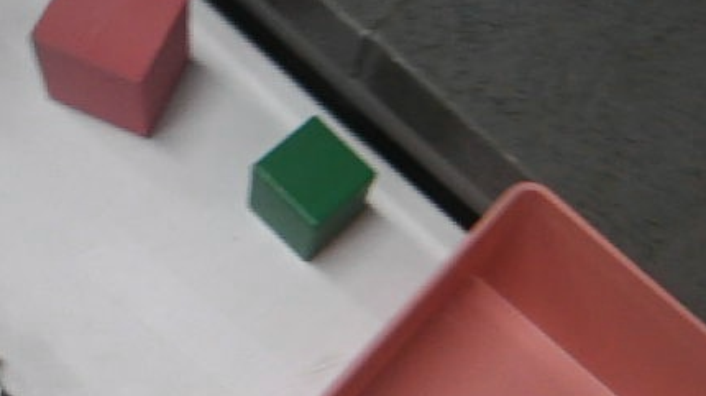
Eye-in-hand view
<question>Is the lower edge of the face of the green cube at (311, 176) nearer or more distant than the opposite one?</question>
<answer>nearer</answer>
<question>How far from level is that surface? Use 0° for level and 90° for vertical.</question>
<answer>2 deg</answer>
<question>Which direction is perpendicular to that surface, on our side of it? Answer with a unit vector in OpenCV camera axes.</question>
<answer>x=0.15, y=-0.39, z=-0.91</answer>
